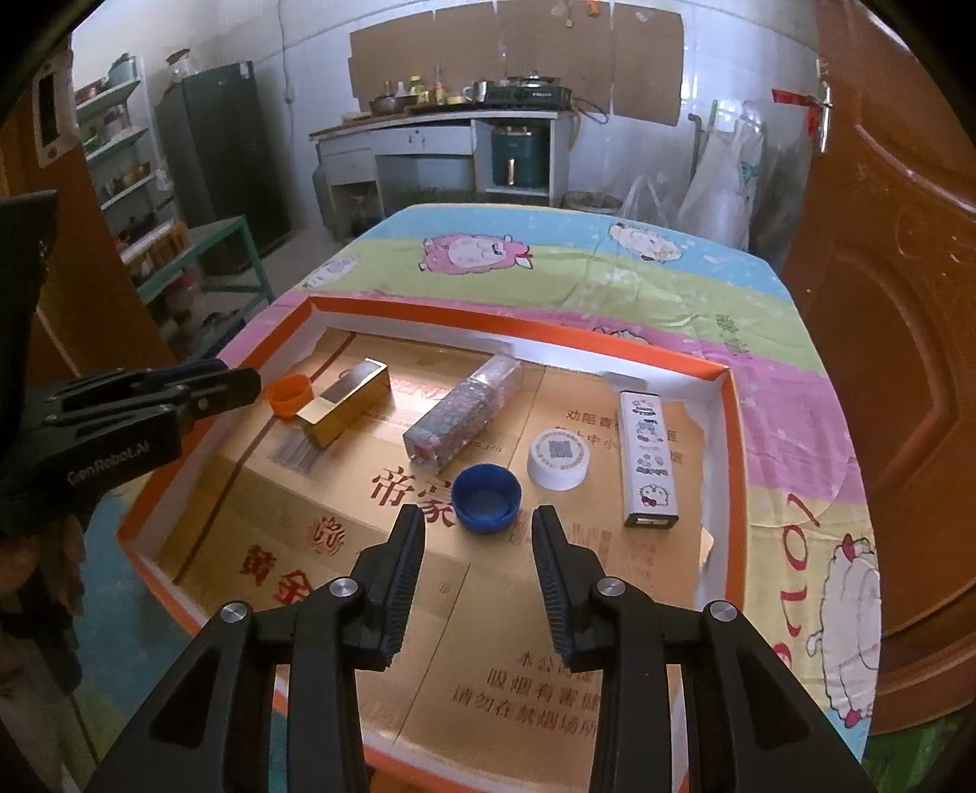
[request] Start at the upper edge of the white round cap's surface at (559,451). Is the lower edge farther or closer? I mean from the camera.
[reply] Closer.
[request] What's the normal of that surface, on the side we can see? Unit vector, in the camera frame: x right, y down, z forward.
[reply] (-0.03, -0.71, -0.70)
